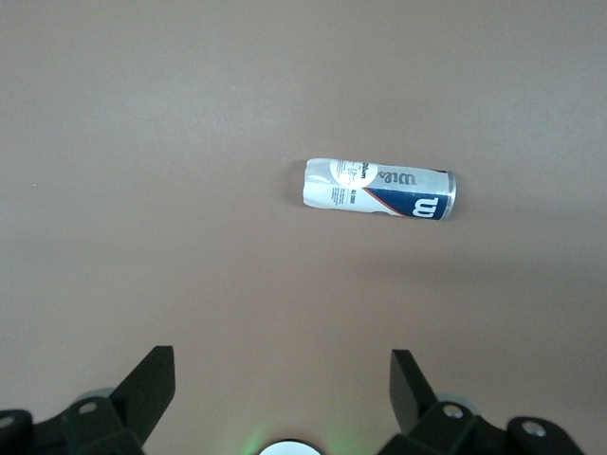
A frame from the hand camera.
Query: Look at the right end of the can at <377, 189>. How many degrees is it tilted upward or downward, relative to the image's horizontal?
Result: 7 degrees down.
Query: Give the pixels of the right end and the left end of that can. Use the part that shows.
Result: <455, 199> and <304, 180>
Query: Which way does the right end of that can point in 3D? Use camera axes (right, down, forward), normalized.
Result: (0.99, 0.13, -0.05)
